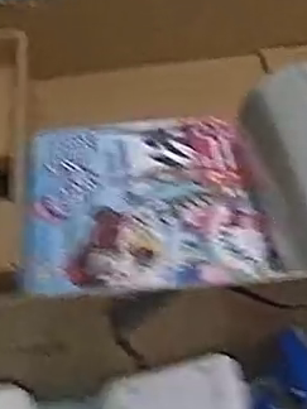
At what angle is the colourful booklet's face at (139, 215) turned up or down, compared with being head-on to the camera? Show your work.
Normal (right, down, forward): (-0.05, -0.78, -0.62)
Result: Up by 51 degrees

